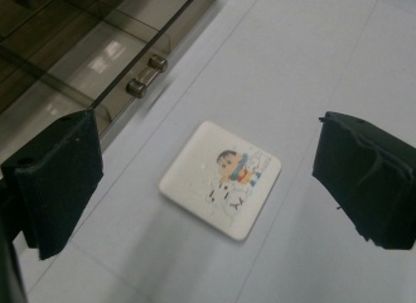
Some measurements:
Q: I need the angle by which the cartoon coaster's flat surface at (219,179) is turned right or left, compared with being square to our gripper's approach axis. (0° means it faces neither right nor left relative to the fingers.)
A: Left by 1°.
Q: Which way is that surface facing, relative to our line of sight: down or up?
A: Up.
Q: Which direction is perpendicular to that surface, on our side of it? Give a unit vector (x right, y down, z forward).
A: [0.04, -0.41, -0.91]
